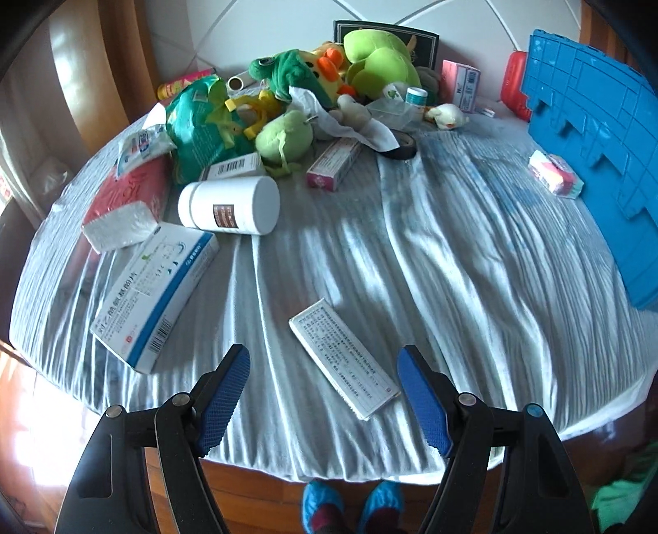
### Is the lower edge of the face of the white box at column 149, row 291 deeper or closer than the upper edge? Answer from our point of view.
Closer.

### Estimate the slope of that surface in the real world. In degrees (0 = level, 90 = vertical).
2°.

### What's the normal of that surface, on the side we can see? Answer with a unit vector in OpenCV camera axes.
(0.04, -0.59, -0.81)

